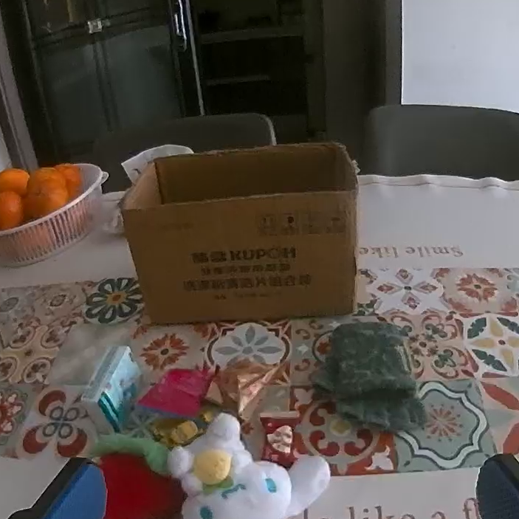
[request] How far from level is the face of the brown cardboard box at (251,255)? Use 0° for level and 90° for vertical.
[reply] 90°
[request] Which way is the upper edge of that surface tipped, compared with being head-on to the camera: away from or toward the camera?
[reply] toward the camera
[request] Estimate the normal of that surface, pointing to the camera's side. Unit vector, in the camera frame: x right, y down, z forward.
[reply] (-0.05, 0.55, -0.83)
